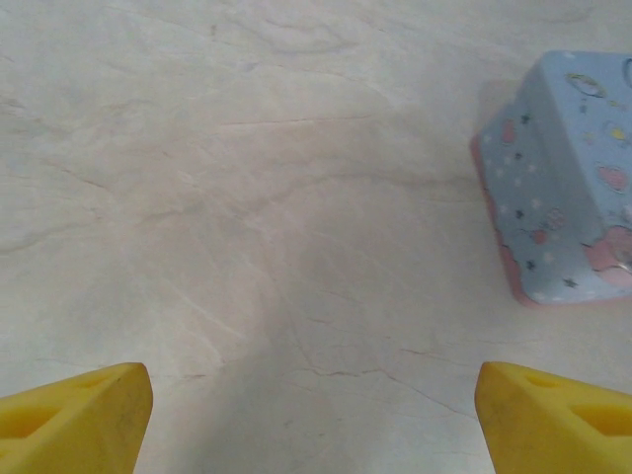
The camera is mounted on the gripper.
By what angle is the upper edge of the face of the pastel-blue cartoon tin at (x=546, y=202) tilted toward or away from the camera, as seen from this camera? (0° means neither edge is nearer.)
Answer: Toward by 1 degree
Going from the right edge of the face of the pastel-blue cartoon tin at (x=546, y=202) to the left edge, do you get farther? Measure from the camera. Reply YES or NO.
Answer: YES
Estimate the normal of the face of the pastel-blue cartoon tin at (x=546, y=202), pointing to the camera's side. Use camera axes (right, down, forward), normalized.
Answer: x=-0.99, y=0.04, z=-0.16
